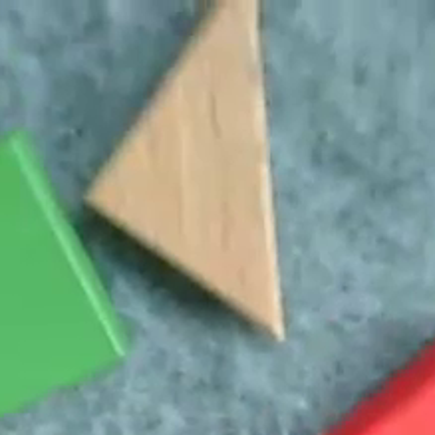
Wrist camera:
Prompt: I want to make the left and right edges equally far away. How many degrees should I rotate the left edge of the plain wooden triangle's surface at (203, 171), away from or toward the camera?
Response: turn it away from the camera by 6°

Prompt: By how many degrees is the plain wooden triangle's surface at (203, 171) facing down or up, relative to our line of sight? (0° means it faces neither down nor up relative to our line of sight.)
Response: down by 8°

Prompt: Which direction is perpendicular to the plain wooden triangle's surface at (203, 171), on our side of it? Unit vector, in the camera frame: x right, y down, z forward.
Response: x=0.12, y=0.18, z=-0.98

